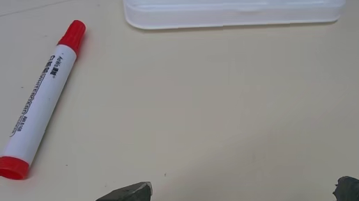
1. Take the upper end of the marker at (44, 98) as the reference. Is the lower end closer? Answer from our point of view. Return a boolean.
True
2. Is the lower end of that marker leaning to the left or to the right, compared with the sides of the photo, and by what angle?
To the left by 25°.
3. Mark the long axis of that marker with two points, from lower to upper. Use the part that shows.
(8, 178) and (80, 21)
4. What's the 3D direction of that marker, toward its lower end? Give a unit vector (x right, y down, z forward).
[-0.10, 0.72, -0.69]
